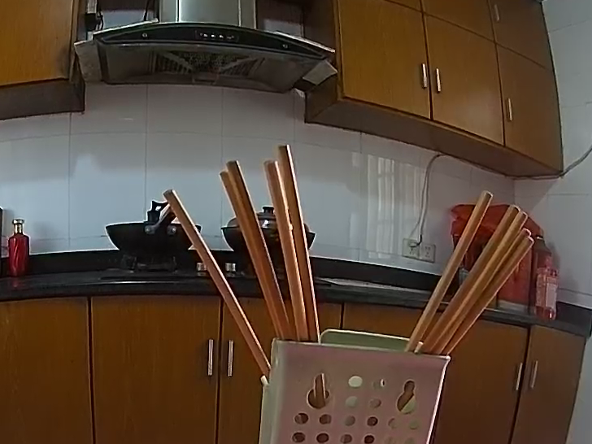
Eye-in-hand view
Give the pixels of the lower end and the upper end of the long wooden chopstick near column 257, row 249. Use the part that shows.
column 285, row 338 and column 226, row 162

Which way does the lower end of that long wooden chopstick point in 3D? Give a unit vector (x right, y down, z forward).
x=0.25, y=0.94, z=0.23

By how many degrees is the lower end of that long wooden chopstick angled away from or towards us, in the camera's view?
Away by 16 degrees

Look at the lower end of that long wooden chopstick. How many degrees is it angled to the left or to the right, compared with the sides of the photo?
Right by 18 degrees

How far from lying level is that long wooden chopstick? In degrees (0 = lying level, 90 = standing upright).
64 degrees

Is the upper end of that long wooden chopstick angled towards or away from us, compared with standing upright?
Towards

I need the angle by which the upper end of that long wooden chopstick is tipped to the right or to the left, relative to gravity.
Left by 21 degrees

